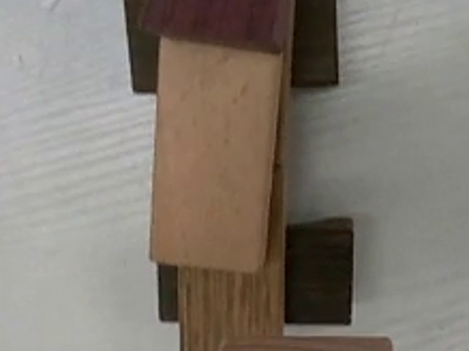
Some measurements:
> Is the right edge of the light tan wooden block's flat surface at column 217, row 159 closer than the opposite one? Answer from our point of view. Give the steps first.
Normal (right, down, forward): x=-0.14, y=0.07, z=-0.99
Result: yes
